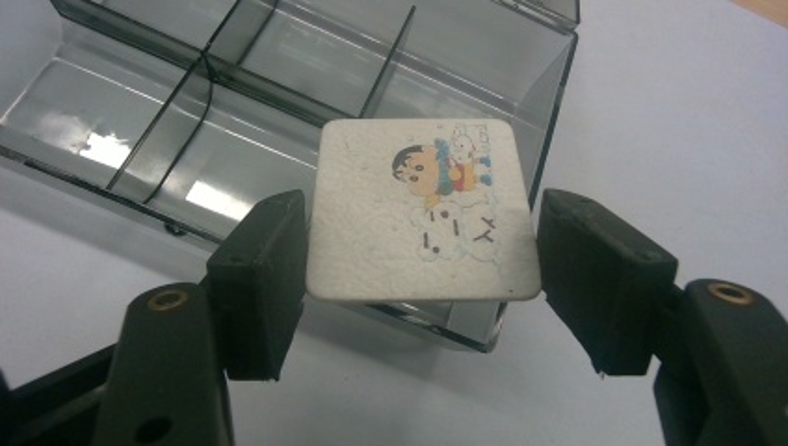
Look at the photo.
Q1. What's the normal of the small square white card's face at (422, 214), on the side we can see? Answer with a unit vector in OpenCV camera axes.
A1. [0.01, -0.44, -0.90]

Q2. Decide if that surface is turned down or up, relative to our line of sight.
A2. Up.

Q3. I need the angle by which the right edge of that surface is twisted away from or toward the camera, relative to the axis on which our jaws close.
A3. 0°.

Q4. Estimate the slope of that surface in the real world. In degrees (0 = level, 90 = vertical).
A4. 15°.

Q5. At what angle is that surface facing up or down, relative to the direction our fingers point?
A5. Up by 44°.

